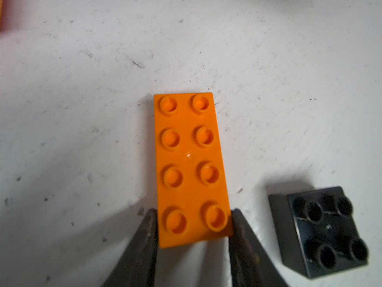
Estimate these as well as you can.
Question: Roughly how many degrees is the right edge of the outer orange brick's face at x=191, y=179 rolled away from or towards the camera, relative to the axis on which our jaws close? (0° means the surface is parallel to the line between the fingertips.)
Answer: 6° away

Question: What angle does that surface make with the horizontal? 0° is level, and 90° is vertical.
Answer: 4°

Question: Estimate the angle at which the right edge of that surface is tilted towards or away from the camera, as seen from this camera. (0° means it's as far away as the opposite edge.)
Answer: 5° away

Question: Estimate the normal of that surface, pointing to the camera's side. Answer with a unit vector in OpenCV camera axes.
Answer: x=0.09, y=-0.22, z=-0.97

